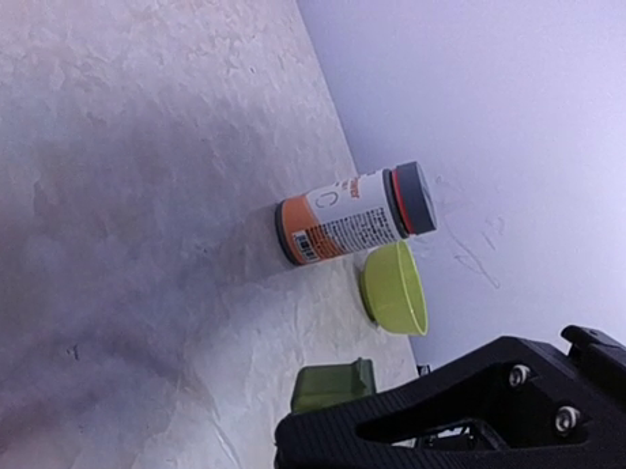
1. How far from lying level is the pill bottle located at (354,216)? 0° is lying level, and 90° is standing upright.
89 deg.
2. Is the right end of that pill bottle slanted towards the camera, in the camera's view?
Yes.
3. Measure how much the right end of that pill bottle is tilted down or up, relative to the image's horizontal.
Up by 15 deg.
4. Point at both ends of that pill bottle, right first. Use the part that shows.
(429,196) and (278,238)
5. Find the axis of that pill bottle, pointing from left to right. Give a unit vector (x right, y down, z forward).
[0.91, -0.26, -0.31]
